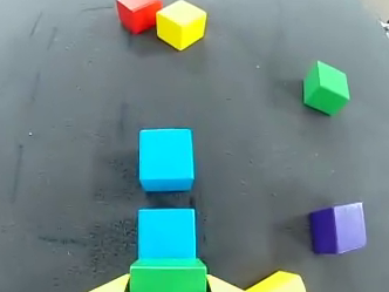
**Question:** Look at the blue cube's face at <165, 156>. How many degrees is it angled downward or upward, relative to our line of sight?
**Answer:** up by 21°

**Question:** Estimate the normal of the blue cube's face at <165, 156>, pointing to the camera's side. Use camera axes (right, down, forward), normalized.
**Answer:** [0.09, -0.40, -0.91]

